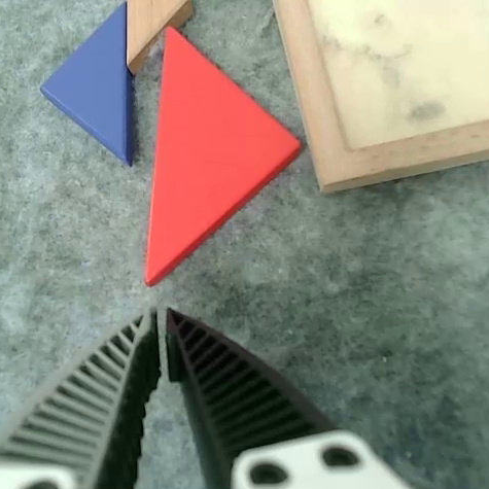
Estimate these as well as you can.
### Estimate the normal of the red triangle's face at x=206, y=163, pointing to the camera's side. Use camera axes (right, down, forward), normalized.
(-0.05, -0.22, -0.97)

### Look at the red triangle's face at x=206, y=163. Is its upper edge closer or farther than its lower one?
Farther

